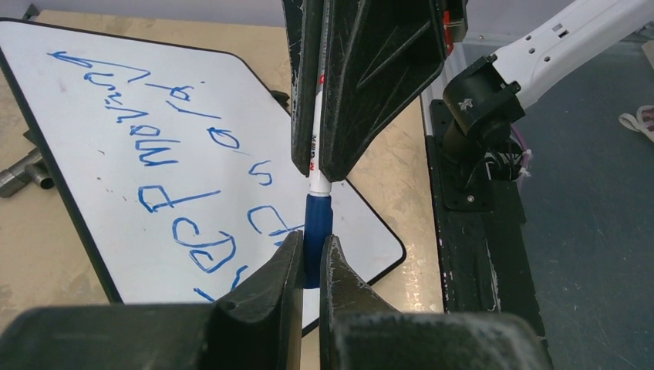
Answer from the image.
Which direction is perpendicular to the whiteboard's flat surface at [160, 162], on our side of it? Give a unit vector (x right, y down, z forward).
x=0.48, y=-0.67, z=-0.56
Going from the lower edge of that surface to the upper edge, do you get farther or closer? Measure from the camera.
Farther
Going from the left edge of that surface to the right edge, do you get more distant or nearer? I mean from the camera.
More distant
